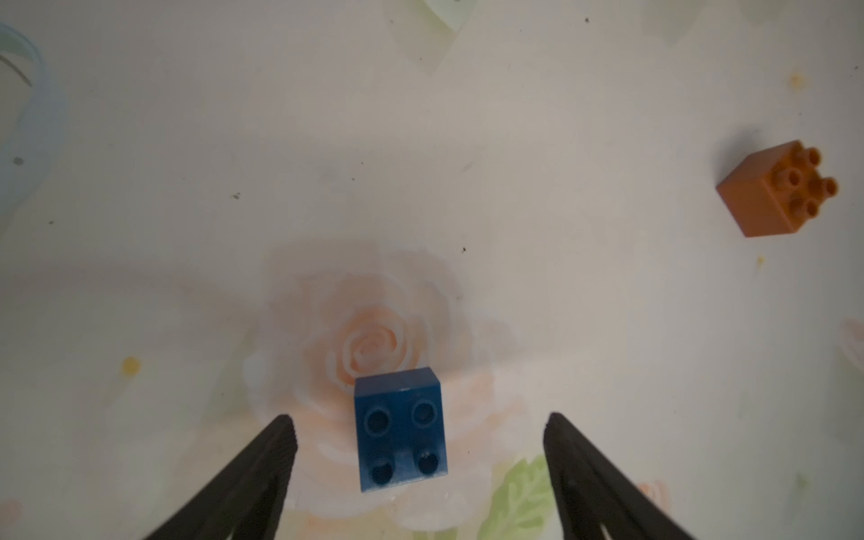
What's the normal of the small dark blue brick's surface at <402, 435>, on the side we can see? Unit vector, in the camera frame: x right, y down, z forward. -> x=0.18, y=-0.09, z=-0.98
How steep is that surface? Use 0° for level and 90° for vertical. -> 4°.
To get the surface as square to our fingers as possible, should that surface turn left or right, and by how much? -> Turn it 10° left.
